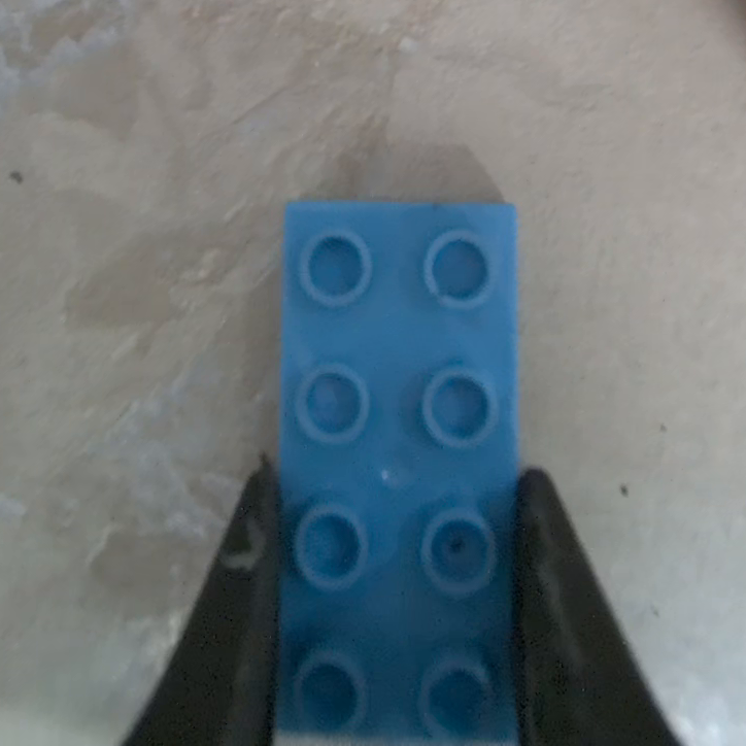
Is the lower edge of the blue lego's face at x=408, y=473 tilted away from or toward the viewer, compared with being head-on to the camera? Away
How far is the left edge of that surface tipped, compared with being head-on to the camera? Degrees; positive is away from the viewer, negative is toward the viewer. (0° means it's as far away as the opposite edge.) 1
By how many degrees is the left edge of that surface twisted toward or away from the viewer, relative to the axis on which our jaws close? 3 deg away
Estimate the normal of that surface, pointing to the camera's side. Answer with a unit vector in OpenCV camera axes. [-0.07, 0.18, -0.98]
